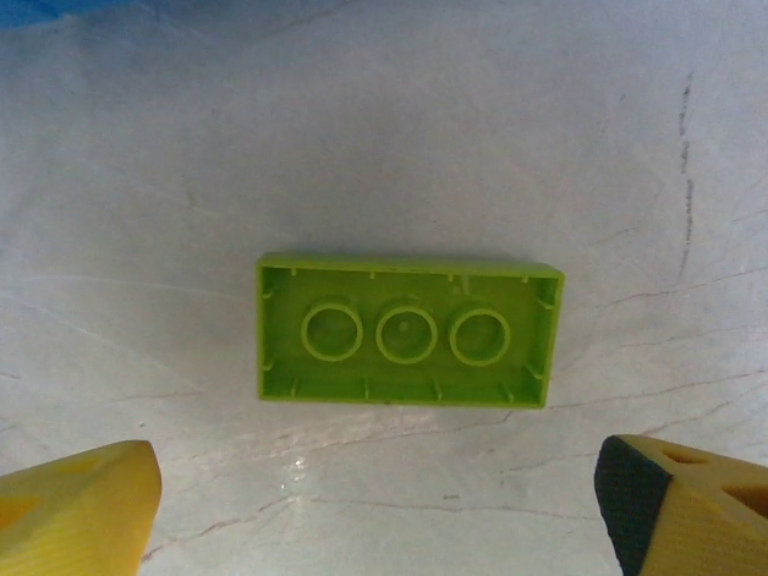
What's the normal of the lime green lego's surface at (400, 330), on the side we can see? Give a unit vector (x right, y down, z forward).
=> x=0.04, y=0.26, z=-0.97
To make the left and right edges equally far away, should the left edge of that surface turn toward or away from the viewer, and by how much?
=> Turn it 4 degrees away from the viewer
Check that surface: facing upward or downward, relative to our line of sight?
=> Down
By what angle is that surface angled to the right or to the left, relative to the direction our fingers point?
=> 1 degree right
